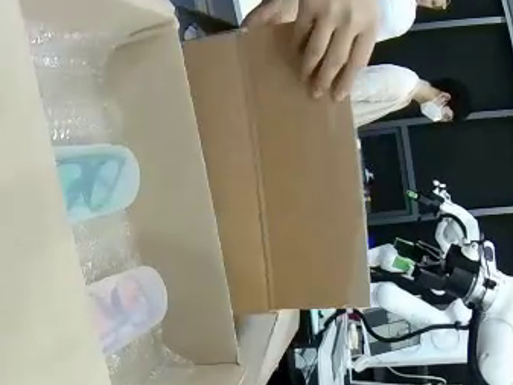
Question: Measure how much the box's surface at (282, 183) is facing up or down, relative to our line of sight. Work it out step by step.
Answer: Normal (right, down, forward): (-0.23, 0.08, -0.97)
Result: down by 4°

